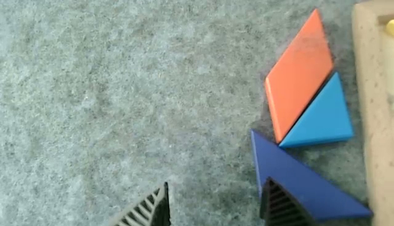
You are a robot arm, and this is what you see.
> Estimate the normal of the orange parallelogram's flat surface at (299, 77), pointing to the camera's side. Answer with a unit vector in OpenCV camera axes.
[-0.26, -0.35, -0.90]
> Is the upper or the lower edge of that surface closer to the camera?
The lower edge
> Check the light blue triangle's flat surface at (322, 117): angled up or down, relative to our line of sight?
Up
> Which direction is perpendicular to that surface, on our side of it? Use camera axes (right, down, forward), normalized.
[-0.24, -0.35, -0.91]
